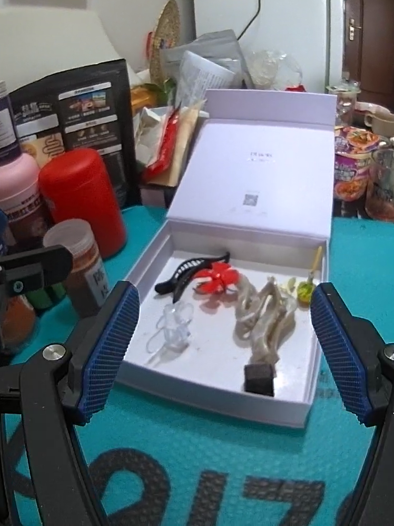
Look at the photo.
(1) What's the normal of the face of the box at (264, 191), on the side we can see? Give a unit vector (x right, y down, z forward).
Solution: x=-0.22, y=-0.46, z=-0.86
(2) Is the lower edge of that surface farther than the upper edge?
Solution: no
